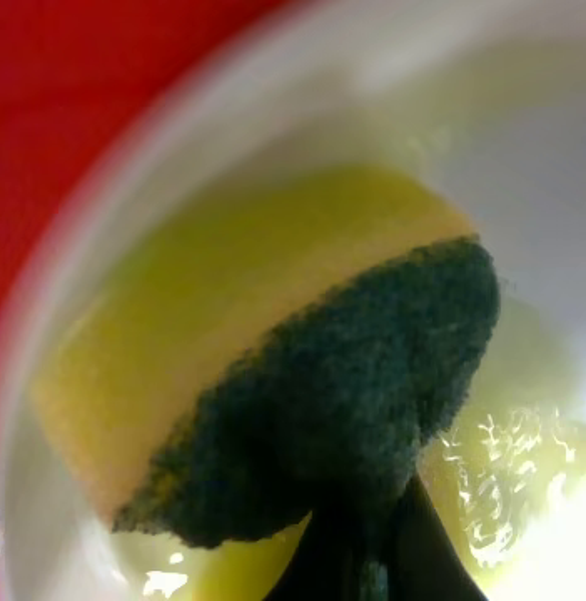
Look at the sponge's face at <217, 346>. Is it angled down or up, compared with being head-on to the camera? Down
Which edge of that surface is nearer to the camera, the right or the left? Right
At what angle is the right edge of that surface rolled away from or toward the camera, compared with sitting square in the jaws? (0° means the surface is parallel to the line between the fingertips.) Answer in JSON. {"direction": "toward", "degrees": 4}
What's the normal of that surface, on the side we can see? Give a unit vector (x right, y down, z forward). x=-0.22, y=0.16, z=-0.96
